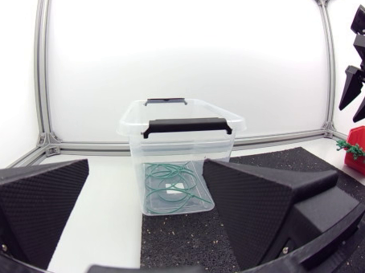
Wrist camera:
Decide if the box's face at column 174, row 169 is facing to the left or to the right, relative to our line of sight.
right
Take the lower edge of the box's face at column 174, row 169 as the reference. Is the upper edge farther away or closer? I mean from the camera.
closer
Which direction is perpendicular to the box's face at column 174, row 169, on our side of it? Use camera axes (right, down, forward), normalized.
(0.18, 0.45, -0.87)
